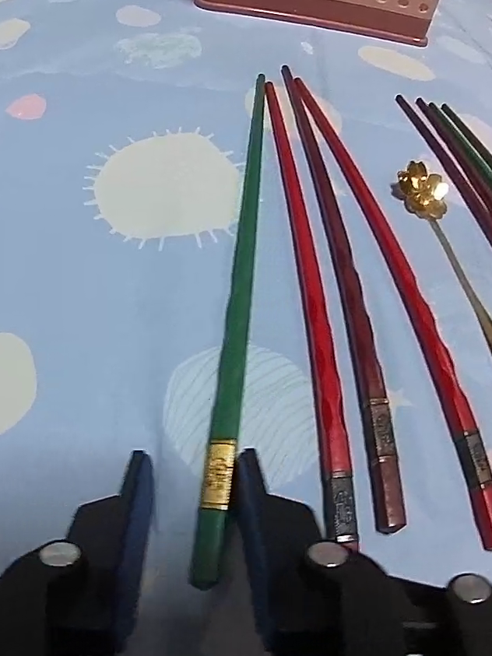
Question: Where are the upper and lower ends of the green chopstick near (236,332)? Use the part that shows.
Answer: (261,74) and (202,588)

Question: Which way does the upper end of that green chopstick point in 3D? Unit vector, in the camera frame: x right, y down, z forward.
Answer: x=0.09, y=-0.84, z=0.53

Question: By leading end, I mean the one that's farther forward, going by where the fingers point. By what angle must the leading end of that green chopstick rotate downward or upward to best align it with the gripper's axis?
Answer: turn it down by 44 degrees

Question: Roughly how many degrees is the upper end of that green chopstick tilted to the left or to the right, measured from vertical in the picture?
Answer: right by 7 degrees

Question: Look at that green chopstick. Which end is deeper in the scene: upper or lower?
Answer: upper

